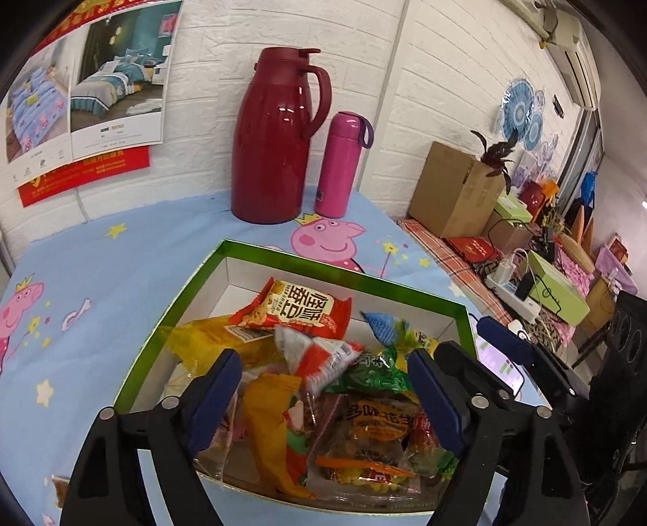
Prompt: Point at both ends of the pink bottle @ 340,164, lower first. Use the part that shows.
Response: 327,217 and 353,112

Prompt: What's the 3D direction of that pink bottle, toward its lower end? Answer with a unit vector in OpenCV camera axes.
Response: [-0.19, 0.75, 0.63]

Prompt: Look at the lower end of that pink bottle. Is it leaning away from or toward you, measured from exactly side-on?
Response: away

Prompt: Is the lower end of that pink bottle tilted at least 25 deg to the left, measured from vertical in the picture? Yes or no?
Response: no

